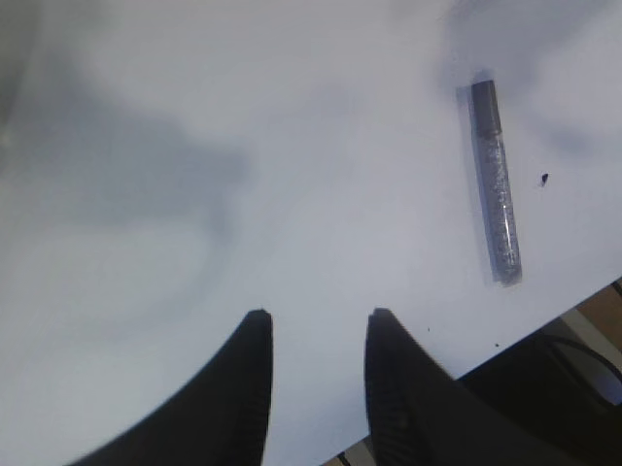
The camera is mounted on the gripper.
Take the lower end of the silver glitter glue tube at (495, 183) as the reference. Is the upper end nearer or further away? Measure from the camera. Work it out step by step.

Ends: upper (481, 81); lower (509, 284)
Axis, lower to upper (right, down, forward): (-0.19, -0.97, -0.18)
Result: Nearer

